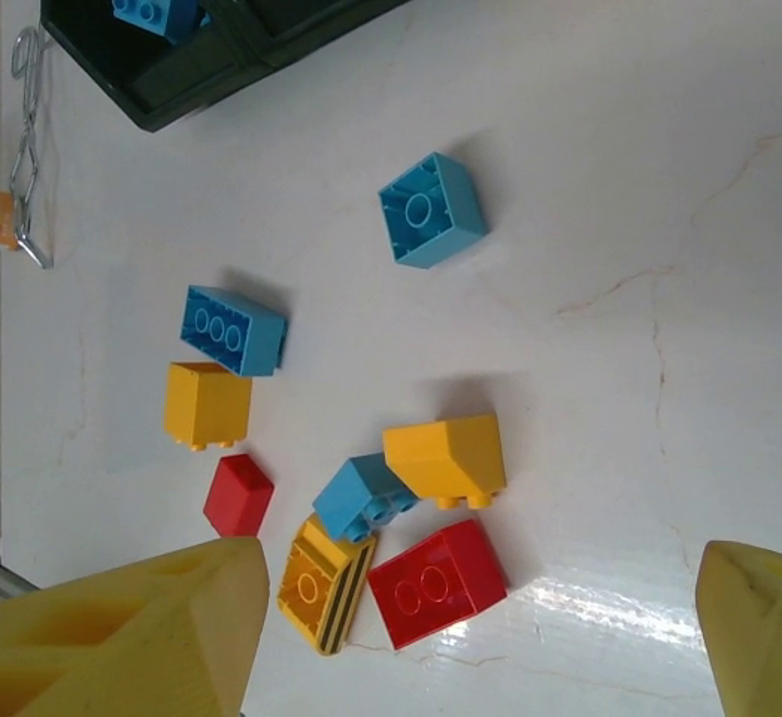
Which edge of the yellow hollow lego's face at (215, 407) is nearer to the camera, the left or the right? Left
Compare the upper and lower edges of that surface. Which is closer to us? Upper
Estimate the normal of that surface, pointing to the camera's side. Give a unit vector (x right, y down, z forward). x=0.68, y=0.18, z=-0.71
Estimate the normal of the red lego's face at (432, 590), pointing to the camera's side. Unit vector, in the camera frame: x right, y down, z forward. x=-0.69, y=-0.04, z=-0.73
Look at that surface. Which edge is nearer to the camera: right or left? Right
